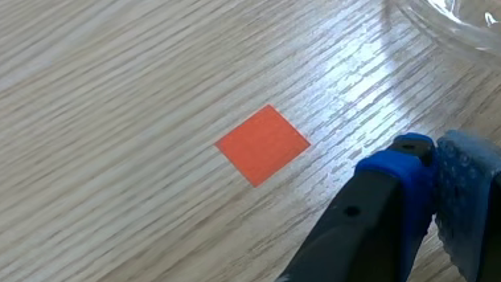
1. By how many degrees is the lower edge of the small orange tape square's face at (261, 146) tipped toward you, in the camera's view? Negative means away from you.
28
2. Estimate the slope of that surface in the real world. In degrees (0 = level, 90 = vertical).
0 deg
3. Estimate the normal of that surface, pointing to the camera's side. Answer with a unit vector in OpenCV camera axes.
[-0.26, -0.46, -0.85]
